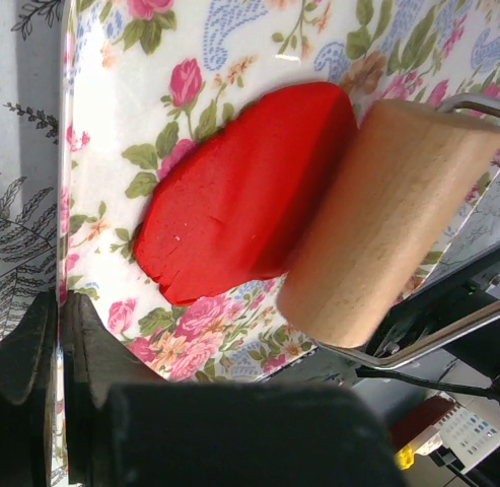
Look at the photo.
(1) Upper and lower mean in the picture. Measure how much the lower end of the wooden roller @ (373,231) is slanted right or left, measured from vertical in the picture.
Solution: 28 degrees left
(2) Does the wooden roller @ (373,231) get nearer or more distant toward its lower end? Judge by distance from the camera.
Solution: More distant
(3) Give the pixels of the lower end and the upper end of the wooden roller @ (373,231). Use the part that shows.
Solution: (316,339) and (439,107)
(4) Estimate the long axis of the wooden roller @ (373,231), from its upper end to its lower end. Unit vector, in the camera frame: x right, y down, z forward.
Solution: [-0.30, 0.86, 0.41]
